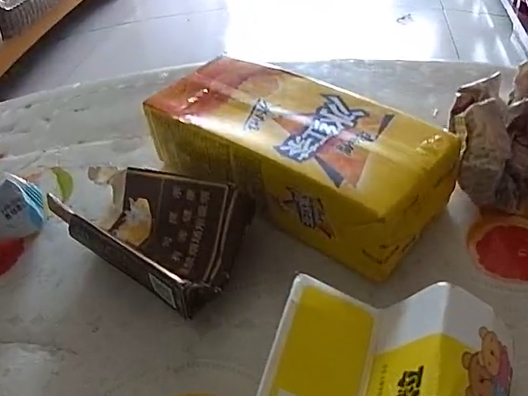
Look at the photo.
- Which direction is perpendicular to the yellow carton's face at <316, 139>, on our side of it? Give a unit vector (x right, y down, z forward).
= (-0.14, -0.73, -0.67)
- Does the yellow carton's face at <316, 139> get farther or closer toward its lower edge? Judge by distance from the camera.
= closer
